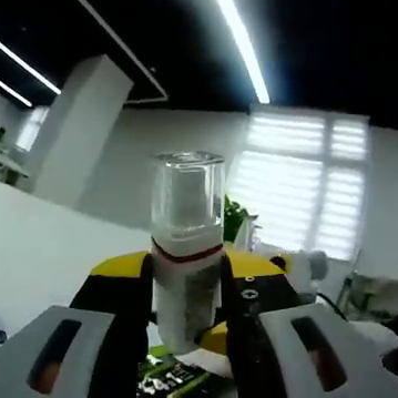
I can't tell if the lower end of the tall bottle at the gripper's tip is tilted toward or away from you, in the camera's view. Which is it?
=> away
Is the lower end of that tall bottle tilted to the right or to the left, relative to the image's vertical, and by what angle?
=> left by 3 deg
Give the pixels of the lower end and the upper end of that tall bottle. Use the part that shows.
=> x=181, y=354 and x=192, y=151
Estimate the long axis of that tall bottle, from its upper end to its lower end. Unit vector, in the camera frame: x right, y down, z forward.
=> (-0.05, 0.97, 0.22)
